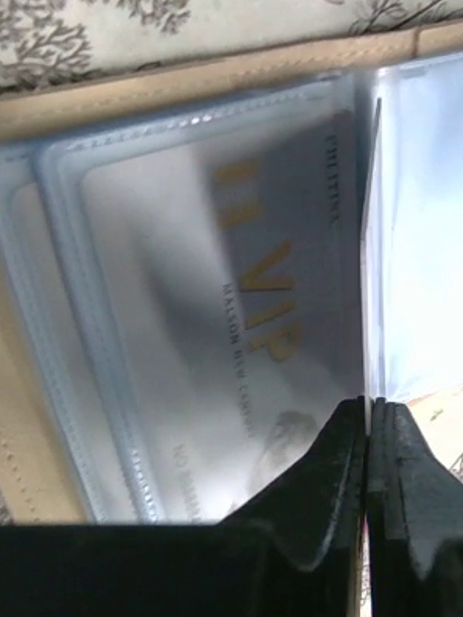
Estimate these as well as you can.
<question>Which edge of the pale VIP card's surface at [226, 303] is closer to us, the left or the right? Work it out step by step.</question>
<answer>Normal (right, down, forward): (0.49, 0.37, -0.79)
Result: the left edge</answer>
